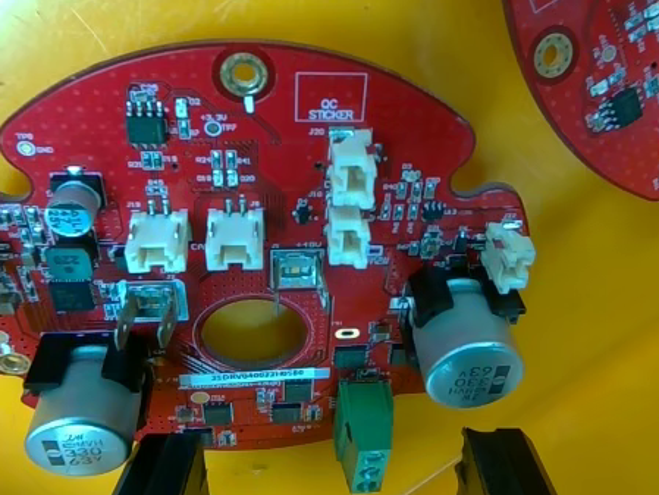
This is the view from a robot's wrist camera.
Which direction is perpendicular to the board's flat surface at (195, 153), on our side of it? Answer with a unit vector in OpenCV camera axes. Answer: [0.11, 0.63, -0.77]
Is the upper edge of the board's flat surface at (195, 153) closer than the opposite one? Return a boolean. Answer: True
